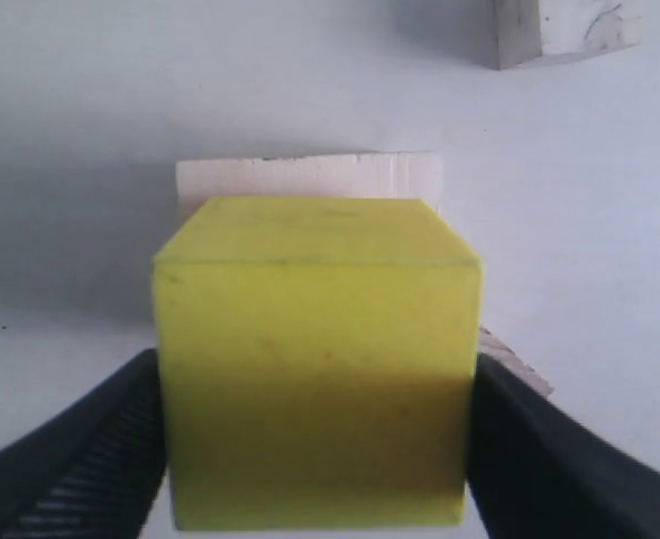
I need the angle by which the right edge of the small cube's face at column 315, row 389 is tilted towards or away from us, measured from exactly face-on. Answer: Away from us by 3 deg
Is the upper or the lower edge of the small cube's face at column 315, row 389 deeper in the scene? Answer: The lower edge
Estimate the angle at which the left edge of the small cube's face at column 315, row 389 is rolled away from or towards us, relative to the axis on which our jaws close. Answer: Towards us by 2 deg
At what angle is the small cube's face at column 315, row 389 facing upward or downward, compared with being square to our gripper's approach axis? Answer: Upward by 6 deg
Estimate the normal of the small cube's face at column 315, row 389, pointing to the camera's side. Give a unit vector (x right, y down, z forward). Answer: (0.07, 0.30, -0.95)
